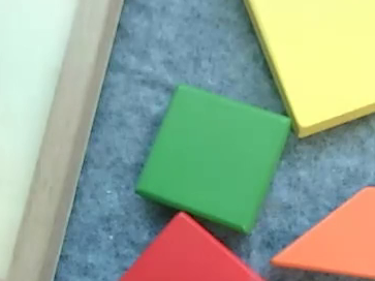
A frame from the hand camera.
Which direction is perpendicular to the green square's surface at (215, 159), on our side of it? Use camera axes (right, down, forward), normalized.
[-0.17, -0.32, -0.93]
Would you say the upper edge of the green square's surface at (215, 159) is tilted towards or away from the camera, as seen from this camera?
Away
